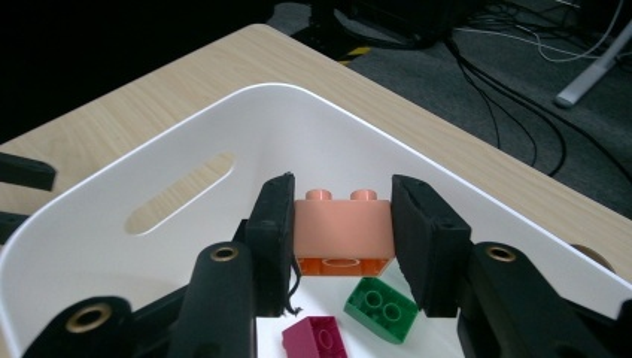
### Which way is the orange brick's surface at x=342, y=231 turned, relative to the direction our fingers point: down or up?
up

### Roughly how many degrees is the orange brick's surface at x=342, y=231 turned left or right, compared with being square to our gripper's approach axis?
right by 1°

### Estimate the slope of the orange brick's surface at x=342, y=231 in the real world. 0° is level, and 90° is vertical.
20°

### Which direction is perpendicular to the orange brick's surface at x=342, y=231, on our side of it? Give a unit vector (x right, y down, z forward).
[0.02, -0.28, -0.96]

